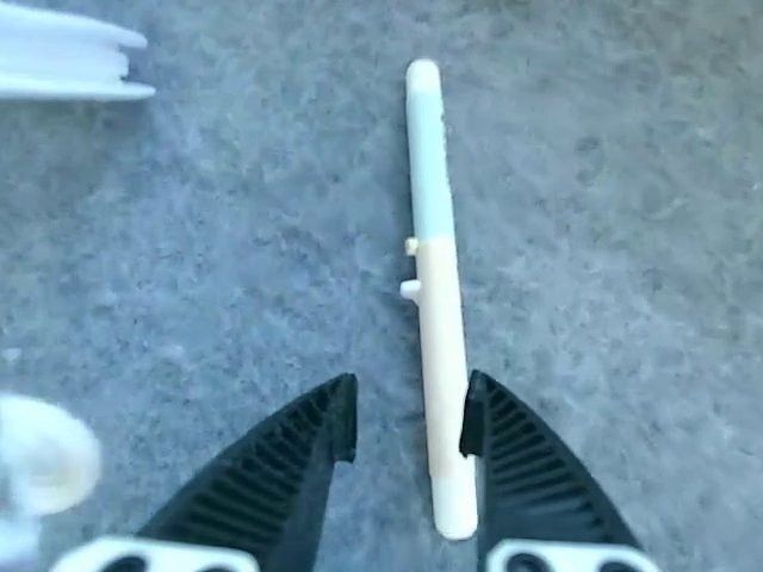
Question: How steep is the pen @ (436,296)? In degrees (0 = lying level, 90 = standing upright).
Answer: 0 deg

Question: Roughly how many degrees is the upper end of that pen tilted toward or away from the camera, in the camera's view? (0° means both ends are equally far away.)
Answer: away by 17 deg

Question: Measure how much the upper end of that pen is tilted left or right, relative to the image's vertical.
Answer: left by 4 deg

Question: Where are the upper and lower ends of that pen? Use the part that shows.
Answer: (418,59) and (454,539)

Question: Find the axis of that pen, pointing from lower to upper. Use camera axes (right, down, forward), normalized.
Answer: x=-0.05, y=-0.96, z=0.27

